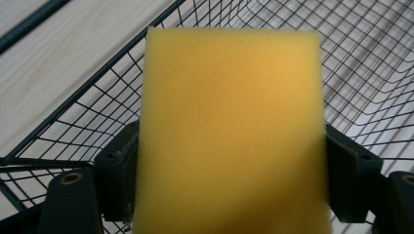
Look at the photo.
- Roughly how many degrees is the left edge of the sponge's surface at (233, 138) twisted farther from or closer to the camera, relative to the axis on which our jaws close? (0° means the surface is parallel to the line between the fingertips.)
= 2 degrees closer
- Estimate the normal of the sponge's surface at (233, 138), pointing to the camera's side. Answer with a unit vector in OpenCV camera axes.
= (0.04, -0.10, -0.99)
